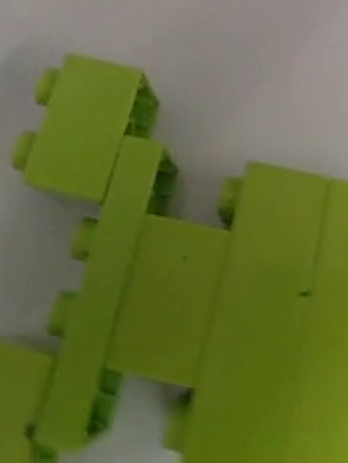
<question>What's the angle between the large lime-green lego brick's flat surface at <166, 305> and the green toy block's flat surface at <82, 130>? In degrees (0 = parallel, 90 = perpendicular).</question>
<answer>3 degrees.</answer>
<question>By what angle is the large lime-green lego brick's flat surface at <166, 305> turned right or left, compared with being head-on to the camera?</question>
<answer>Left by 7 degrees.</answer>
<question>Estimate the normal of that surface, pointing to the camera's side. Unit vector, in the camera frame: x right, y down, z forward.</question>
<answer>[-0.11, -0.08, -0.99]</answer>
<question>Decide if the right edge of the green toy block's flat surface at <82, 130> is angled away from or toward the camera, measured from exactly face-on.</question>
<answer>Toward.</answer>
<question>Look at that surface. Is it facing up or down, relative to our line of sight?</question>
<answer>Up.</answer>
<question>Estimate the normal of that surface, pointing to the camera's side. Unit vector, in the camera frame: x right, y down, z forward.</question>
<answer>[-0.15, -0.11, -0.98]</answer>
